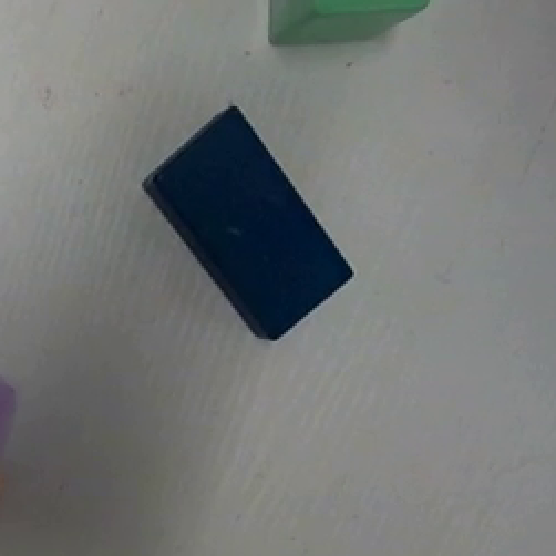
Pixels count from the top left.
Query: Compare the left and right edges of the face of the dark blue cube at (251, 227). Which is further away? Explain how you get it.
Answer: Normal (right, down, forward): [0.35, 0.03, -0.93]
Result: Right
